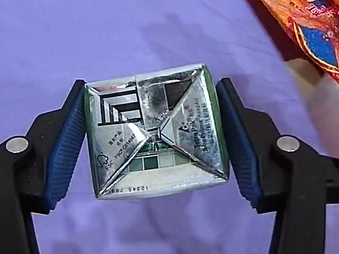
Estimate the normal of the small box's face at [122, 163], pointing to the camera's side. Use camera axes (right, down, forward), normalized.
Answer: (-0.12, -0.14, -0.98)
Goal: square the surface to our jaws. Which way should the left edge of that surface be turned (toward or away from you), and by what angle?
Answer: Turn it toward me by 11°
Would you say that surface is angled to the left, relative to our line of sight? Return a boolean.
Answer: True
